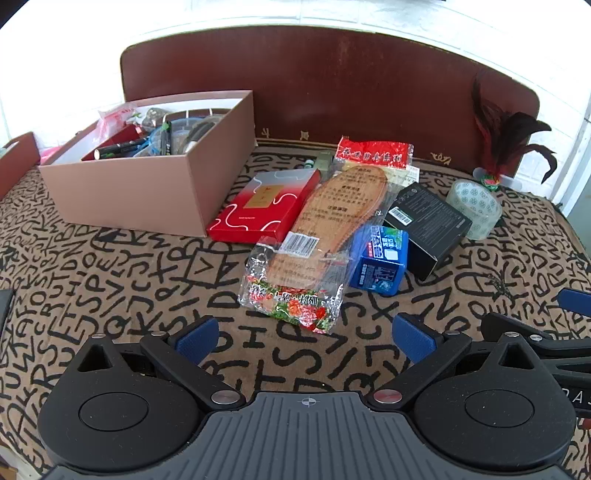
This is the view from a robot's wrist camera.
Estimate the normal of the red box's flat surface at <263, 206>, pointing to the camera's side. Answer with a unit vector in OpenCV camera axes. x=-0.28, y=-0.74, z=-0.61
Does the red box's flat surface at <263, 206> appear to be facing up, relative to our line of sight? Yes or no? Yes.
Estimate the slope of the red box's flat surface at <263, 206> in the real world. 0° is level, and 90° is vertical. 18°.
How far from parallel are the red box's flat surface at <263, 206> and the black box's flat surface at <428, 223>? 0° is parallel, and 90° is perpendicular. 17°.
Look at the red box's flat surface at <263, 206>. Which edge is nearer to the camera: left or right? Right.
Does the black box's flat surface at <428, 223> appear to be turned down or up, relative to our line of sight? Up.
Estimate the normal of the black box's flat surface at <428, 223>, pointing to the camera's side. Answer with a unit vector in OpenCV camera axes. x=-0.03, y=-0.65, z=-0.76
